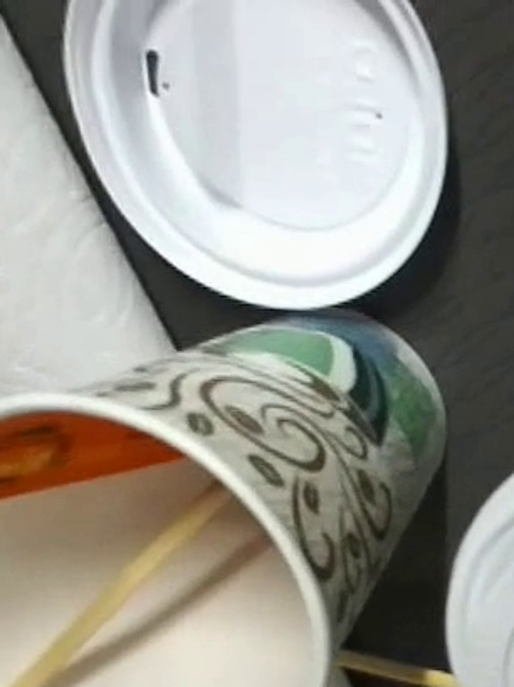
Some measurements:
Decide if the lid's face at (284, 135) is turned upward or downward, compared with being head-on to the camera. downward
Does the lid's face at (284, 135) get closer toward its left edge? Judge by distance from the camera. no
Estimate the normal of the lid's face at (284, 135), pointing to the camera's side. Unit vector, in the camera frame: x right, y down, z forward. [-0.44, 0.28, -0.85]
